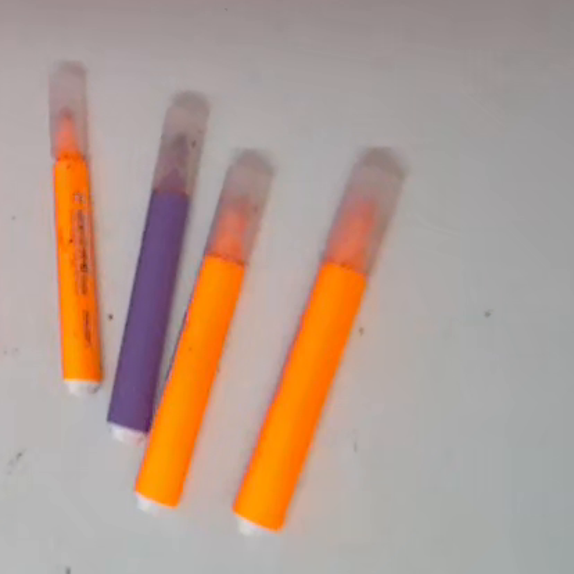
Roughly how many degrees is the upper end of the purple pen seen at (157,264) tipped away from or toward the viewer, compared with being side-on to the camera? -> Away from the viewer by 9°.
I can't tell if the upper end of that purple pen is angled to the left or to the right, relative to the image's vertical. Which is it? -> To the right.
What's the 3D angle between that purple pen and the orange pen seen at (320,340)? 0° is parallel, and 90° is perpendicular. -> 10°.
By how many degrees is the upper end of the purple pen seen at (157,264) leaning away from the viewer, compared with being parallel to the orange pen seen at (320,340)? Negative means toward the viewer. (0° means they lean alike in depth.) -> 5
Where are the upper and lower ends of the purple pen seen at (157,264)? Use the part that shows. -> (188,93) and (125,438)
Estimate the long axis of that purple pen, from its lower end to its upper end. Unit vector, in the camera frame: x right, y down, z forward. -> [0.18, -0.97, 0.15]
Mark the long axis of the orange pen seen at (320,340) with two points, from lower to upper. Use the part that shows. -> (254,527) and (387,151)
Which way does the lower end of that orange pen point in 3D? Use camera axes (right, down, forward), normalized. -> [-0.33, 0.94, -0.08]
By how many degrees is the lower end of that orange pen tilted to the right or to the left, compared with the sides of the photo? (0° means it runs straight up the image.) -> To the left by 19°.
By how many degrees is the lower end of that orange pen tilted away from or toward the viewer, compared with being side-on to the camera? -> Toward the viewer by 3°.
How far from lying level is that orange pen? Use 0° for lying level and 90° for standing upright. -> 1°.
